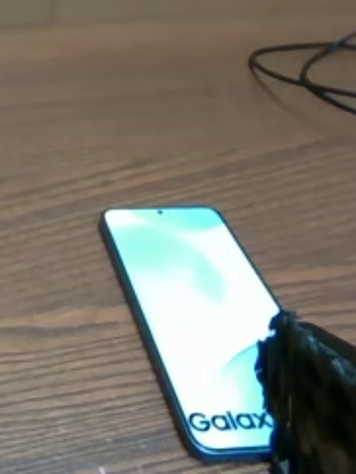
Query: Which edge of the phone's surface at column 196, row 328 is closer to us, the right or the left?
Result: Left.
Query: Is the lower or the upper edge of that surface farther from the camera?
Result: Upper.
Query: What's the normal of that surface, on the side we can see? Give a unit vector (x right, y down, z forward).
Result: [0.22, -0.76, -0.61]
